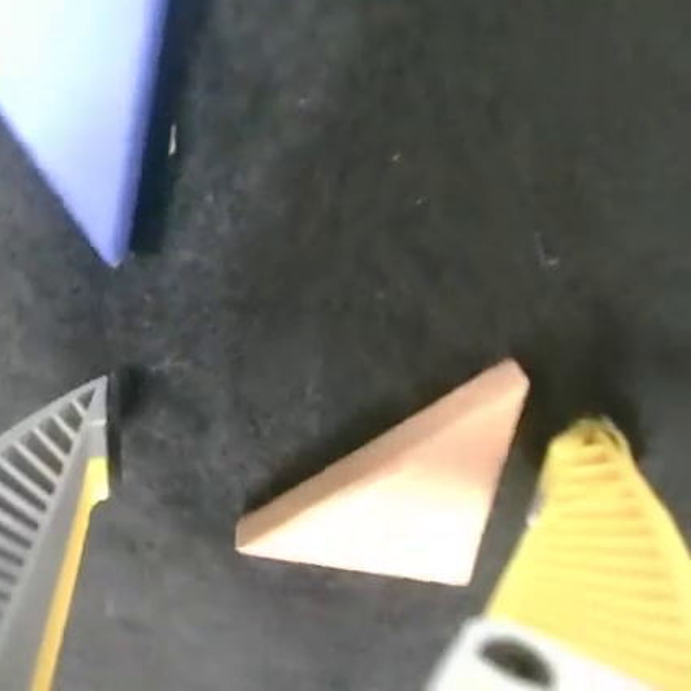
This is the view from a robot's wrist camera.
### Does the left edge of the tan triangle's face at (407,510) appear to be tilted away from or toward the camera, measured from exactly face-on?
Toward.

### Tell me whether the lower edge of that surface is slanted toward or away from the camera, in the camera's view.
Away.

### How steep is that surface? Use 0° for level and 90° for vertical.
5 degrees.

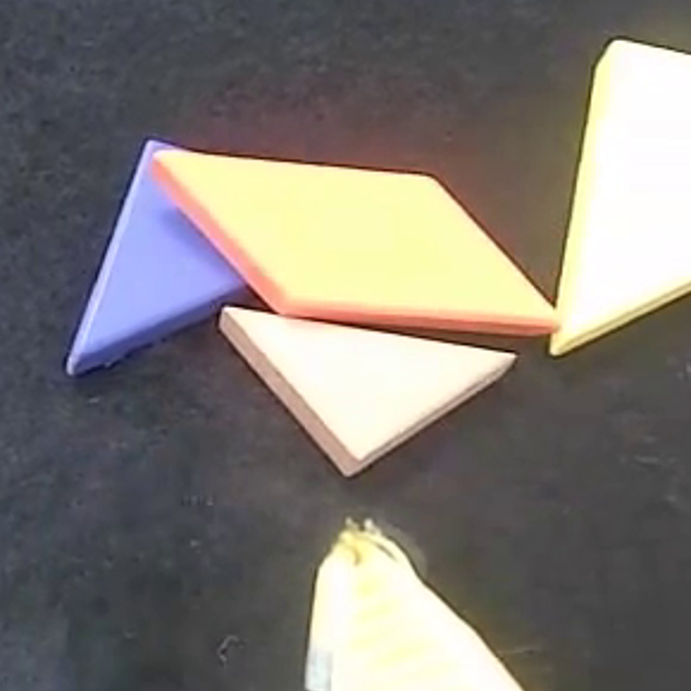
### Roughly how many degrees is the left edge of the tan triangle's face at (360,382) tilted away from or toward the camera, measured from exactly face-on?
Toward by 15 degrees.

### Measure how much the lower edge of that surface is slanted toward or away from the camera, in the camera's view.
Toward by 24 degrees.

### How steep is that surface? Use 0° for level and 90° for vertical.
2 degrees.

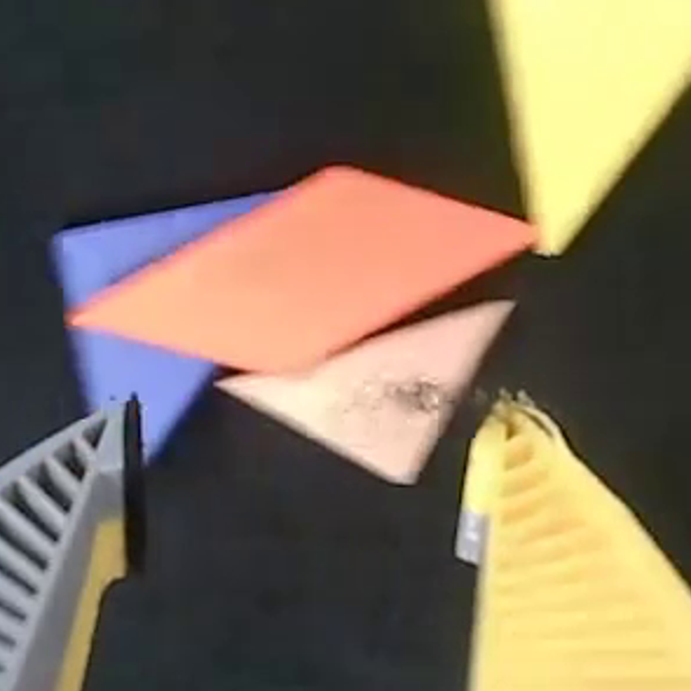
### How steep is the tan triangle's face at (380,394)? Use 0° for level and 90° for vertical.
2 degrees.

